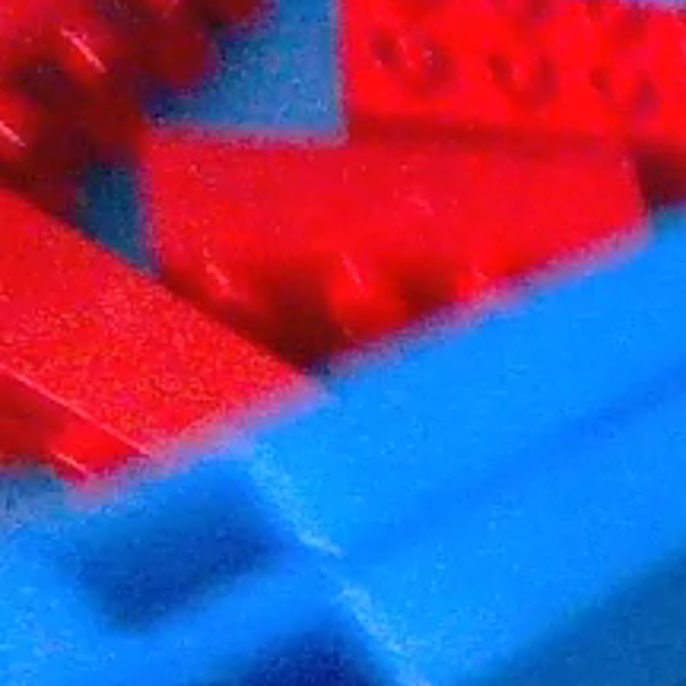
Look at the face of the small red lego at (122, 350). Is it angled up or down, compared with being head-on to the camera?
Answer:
Up
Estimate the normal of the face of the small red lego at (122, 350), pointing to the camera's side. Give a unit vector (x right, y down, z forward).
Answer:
[0.00, -0.42, -0.91]
